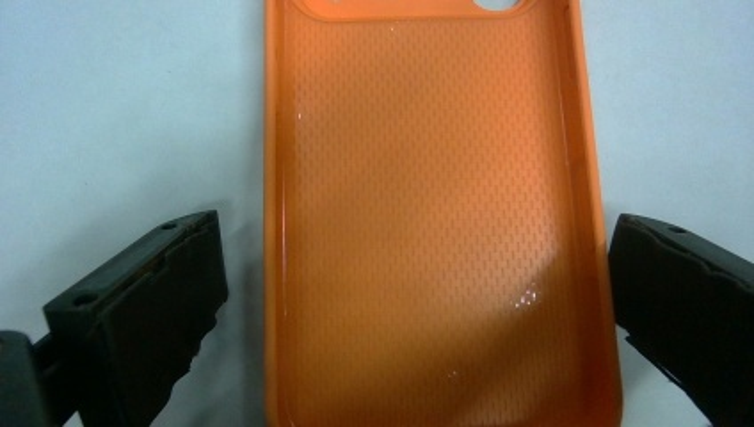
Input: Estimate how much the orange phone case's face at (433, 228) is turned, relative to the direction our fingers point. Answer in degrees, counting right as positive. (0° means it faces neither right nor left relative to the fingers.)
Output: 0
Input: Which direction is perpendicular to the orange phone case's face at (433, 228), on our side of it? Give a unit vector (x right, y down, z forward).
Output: (0.00, -0.15, -0.99)
